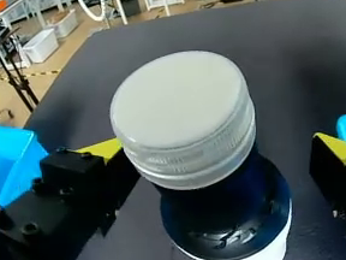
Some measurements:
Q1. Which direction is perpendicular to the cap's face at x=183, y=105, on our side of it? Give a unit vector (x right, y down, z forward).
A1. (-0.33, -0.57, -0.75)

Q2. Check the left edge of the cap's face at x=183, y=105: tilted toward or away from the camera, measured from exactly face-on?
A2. away from the camera

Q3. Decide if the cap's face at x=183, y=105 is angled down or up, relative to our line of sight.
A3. up

